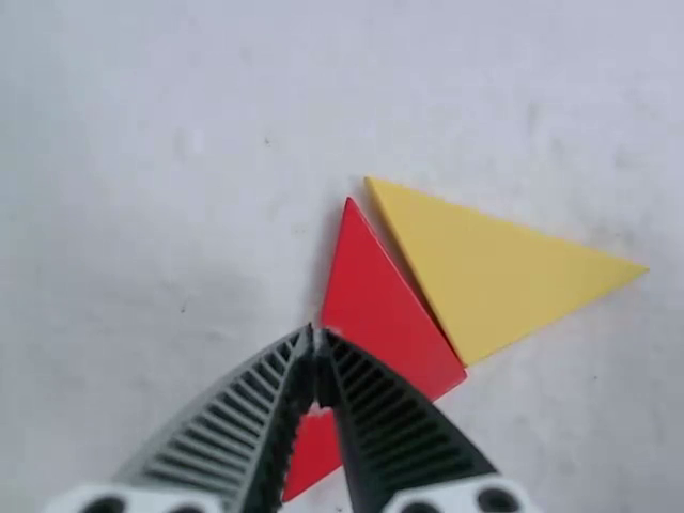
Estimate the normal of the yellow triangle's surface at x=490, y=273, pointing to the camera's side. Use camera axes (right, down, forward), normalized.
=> [0.02, -0.12, -0.99]
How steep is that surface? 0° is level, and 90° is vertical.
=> 2°
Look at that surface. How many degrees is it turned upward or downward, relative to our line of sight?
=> Up by 5°
